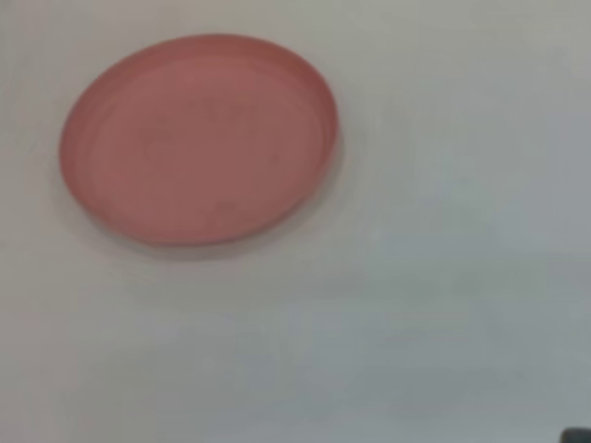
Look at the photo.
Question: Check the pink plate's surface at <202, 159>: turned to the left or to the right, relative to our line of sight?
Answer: To the left

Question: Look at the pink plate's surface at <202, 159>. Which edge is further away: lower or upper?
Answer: The upper edge

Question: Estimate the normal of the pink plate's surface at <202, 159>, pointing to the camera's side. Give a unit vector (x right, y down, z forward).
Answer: [-0.11, -0.58, -0.81]

